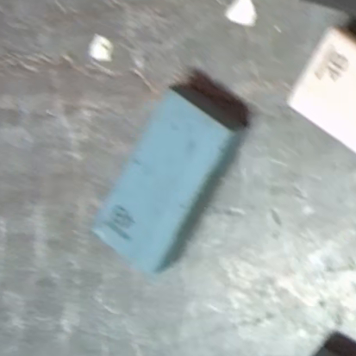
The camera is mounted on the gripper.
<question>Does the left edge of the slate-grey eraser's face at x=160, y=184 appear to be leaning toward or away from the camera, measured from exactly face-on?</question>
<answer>away</answer>
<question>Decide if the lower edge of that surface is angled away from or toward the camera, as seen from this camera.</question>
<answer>away</answer>
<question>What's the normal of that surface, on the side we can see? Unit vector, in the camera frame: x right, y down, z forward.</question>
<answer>[-0.57, 0.16, -0.81]</answer>
